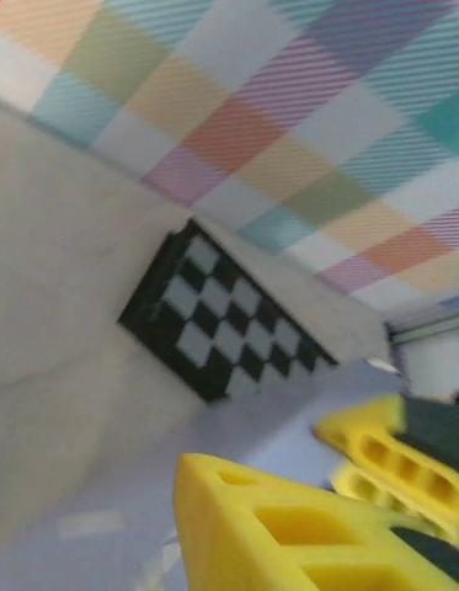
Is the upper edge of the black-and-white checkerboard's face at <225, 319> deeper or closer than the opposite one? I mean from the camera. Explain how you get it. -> Normal (right, down, forward): [0.72, -0.36, -0.59]
Result: deeper
